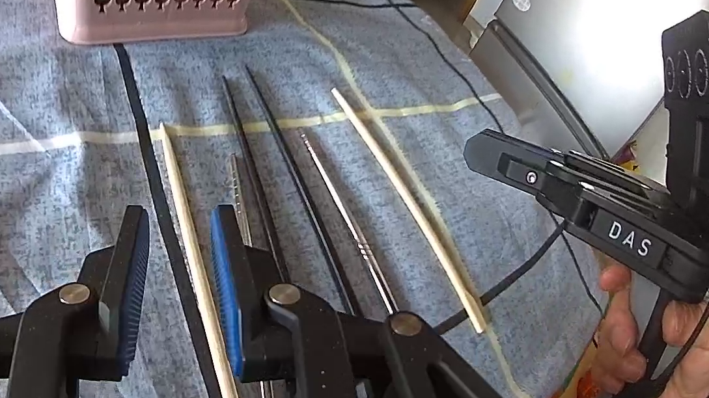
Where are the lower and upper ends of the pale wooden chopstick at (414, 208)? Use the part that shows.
(483, 332) and (332, 89)
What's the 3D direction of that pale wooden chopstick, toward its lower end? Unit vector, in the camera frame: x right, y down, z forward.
x=0.52, y=0.82, z=-0.22
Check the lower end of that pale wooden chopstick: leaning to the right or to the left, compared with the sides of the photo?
to the right
